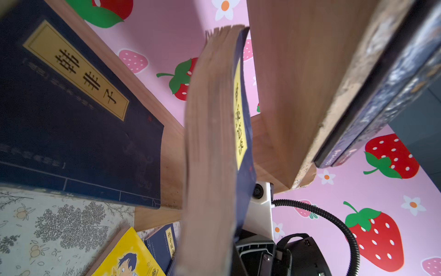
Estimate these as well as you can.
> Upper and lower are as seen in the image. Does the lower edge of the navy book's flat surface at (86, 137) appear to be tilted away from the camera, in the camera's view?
No.
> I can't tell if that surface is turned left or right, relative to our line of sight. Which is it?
Right.
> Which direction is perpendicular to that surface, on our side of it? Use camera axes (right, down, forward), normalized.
(0.95, -0.24, -0.18)
